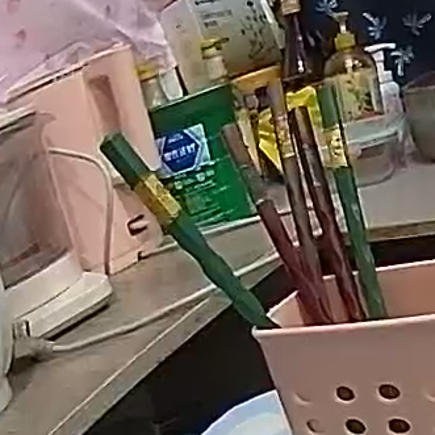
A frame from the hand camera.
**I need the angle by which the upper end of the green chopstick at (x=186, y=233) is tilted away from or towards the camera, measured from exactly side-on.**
13° towards

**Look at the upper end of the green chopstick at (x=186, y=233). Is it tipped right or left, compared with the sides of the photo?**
left

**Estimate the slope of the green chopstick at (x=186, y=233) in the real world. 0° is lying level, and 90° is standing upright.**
69°

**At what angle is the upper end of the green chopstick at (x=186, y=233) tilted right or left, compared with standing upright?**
21° left

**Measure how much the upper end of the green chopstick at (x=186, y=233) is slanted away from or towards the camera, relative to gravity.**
4° towards

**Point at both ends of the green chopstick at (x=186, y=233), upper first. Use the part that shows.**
(x=106, y=135) and (x=269, y=331)

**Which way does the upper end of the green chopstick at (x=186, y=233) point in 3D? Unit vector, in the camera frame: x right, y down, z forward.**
[-0.63, -0.74, -0.23]

